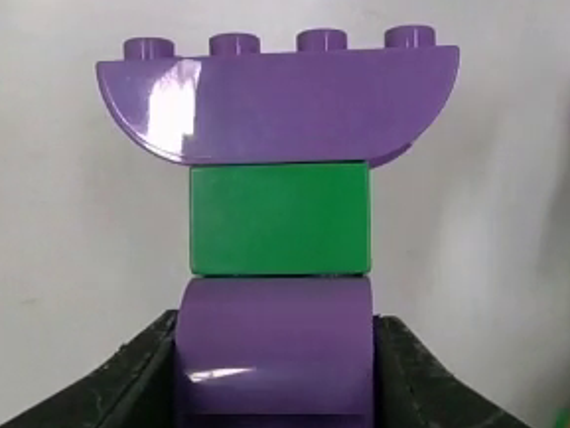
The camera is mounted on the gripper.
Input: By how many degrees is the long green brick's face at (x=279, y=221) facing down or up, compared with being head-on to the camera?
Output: 2° up
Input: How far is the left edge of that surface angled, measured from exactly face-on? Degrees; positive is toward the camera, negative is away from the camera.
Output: -7
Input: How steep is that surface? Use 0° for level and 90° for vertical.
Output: 13°
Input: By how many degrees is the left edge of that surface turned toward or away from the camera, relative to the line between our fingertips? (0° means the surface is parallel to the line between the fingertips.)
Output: 4° away
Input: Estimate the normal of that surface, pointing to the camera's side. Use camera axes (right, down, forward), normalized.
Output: x=-0.11, y=-0.04, z=-0.99
